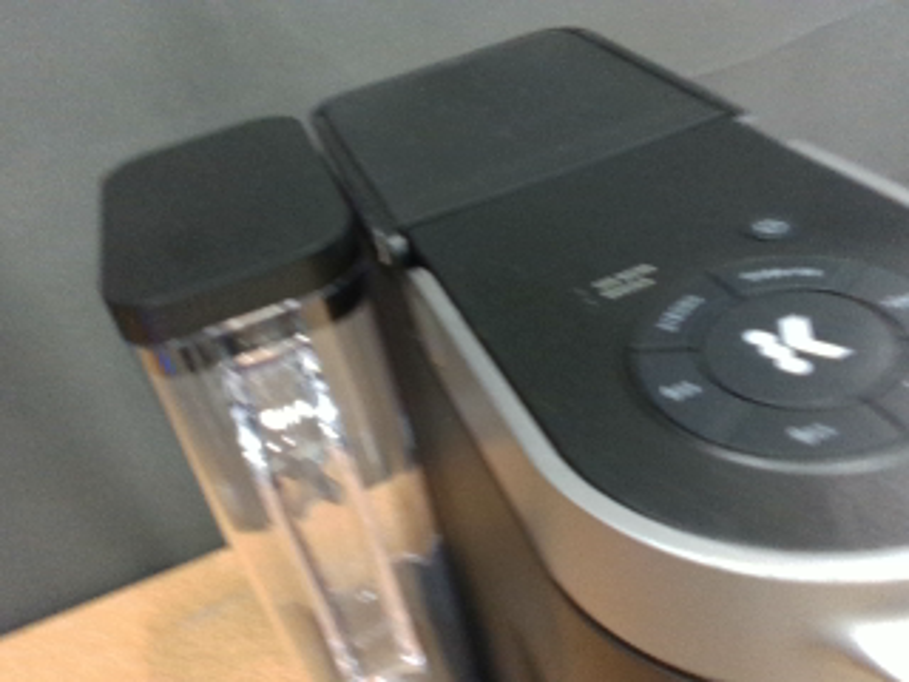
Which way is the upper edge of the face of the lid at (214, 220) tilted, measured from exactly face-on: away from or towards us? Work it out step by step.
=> Normal (right, down, forward): (-0.18, -0.78, -0.60)
Result: away
